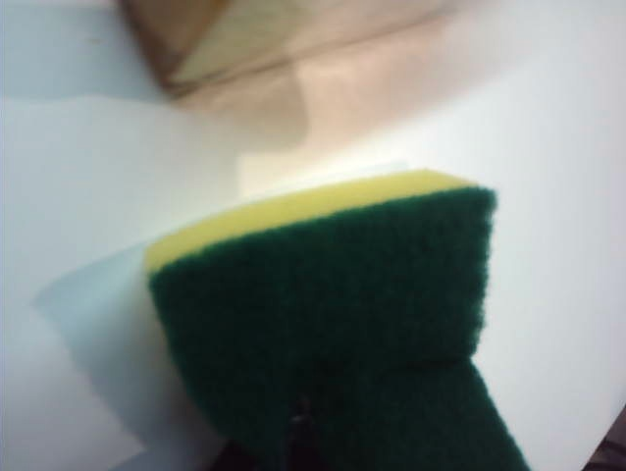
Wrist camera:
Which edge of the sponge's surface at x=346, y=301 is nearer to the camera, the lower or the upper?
Upper.

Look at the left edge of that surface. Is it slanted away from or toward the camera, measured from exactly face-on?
Toward.

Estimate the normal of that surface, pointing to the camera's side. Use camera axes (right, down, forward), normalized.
x=0.34, y=0.11, z=-0.93

